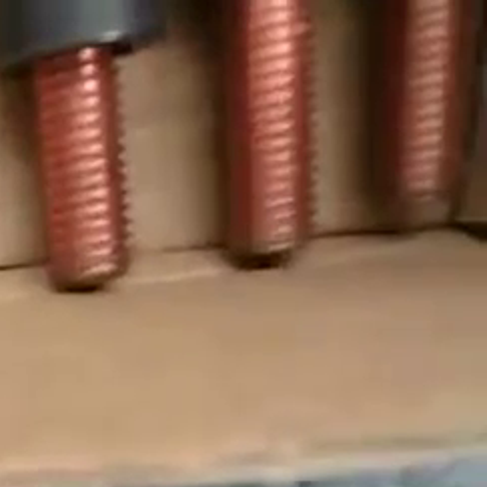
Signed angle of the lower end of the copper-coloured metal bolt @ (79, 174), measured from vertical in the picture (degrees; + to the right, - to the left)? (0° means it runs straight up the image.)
5
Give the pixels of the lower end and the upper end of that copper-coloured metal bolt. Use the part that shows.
(89, 289) and (69, 50)
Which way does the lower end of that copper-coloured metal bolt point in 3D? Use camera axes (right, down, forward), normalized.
x=0.08, y=0.99, z=0.12
